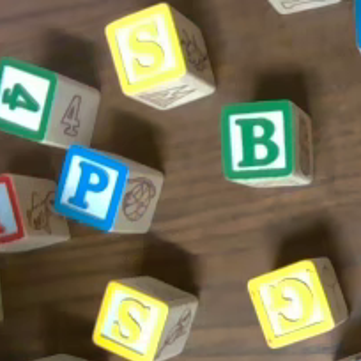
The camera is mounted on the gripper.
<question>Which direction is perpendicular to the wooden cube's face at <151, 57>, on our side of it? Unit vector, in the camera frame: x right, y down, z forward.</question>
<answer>[-0.46, -0.08, -0.88]</answer>
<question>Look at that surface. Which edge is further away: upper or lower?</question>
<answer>The upper edge.</answer>
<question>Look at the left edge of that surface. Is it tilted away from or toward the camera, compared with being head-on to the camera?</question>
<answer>Away from the camera.</answer>
